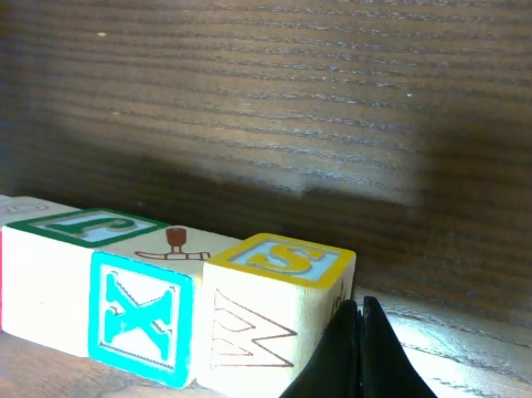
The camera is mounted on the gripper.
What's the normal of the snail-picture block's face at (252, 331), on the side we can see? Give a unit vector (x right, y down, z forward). (-0.45, 0.13, -0.88)
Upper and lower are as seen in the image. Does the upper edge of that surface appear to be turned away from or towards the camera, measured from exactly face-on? Towards
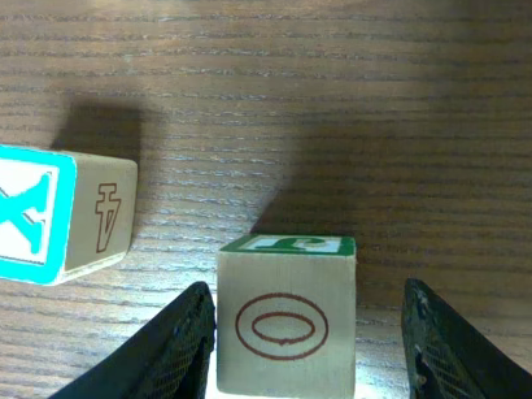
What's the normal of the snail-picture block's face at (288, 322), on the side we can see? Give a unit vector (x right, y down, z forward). (-0.18, 0.04, -0.98)
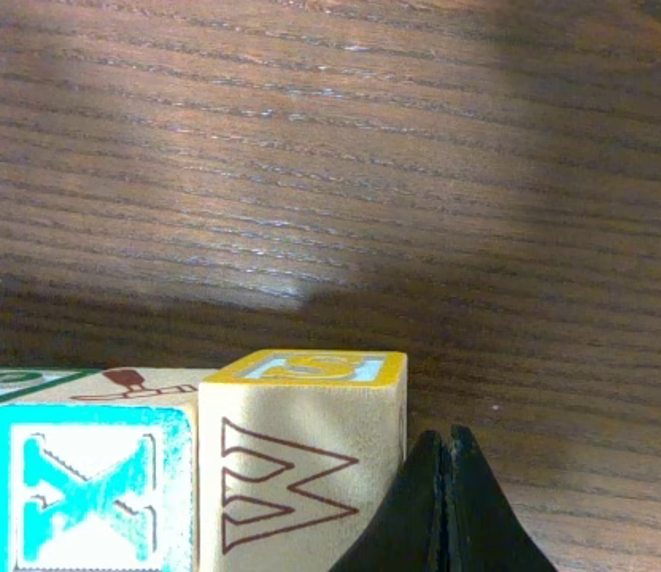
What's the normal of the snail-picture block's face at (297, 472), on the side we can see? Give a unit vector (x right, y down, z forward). (-0.12, 0.03, -0.99)
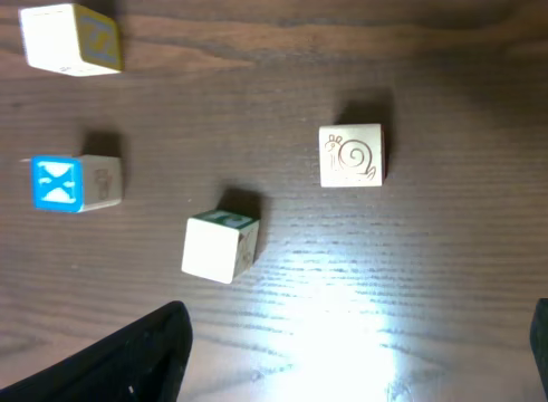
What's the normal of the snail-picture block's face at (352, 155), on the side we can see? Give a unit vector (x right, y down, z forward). (-0.34, 0.15, -0.93)
